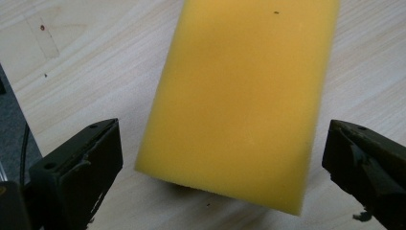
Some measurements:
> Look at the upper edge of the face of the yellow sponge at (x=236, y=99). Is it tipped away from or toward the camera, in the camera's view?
Away.
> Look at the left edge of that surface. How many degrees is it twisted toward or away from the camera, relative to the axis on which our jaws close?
Away by 2 degrees.
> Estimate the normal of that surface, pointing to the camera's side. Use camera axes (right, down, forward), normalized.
x=-0.04, y=-0.14, z=-0.99
